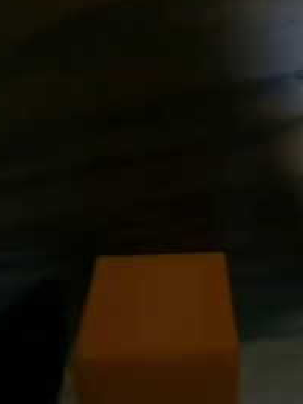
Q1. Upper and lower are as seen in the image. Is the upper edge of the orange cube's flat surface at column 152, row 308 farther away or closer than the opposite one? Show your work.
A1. Normal (right, down, forward): x=-0.10, y=-0.82, z=-0.56
Result: farther away

